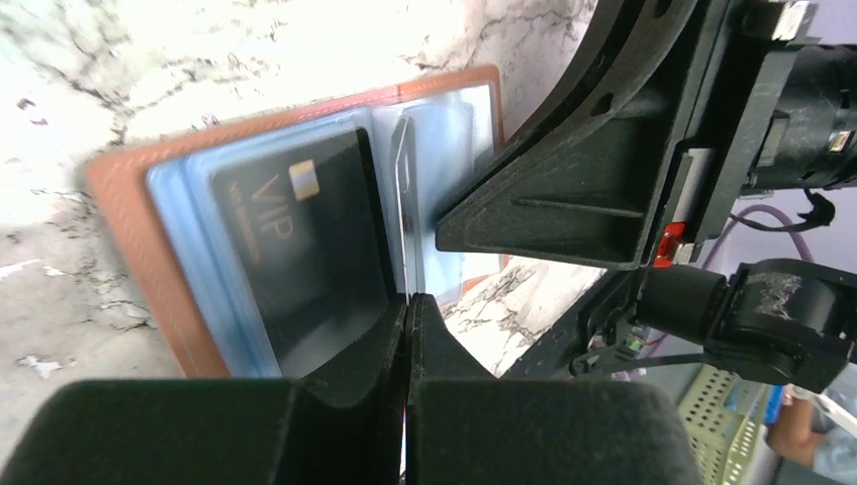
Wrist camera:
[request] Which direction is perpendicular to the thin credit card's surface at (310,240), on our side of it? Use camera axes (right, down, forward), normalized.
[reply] (0.68, 0.18, -0.71)
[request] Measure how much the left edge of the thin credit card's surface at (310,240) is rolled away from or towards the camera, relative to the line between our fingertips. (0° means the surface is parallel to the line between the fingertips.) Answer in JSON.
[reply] {"direction": "towards", "degrees": 43}
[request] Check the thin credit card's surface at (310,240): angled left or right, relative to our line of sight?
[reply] right
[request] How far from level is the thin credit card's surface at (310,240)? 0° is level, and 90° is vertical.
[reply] 4°
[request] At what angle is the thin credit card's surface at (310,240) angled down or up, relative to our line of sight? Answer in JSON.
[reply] {"direction": "down", "degrees": 12}
